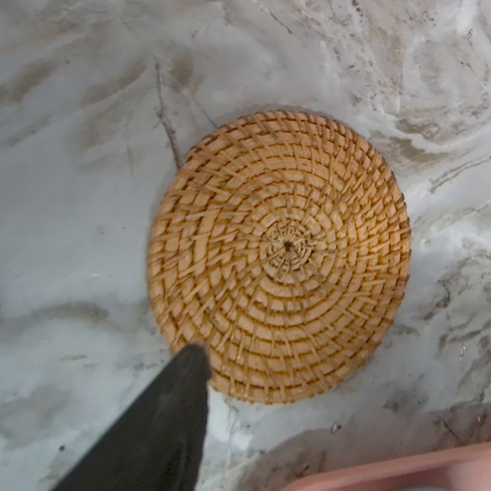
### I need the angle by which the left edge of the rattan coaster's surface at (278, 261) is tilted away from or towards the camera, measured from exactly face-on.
Towards by 10 degrees

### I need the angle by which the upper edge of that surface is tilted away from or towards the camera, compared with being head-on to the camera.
Towards by 7 degrees

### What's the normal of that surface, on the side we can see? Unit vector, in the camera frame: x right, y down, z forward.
[0.11, 0.09, -0.99]

